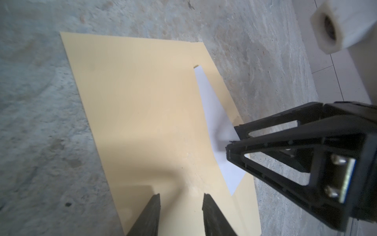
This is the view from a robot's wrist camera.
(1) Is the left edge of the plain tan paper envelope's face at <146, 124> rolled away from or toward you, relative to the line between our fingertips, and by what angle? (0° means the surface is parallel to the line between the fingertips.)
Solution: 31 deg toward.
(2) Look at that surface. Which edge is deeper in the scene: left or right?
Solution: Right.
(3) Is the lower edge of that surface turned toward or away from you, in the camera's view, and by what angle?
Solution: 11 deg toward.
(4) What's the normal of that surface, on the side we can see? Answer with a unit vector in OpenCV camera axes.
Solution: (0.57, -0.21, -0.80)
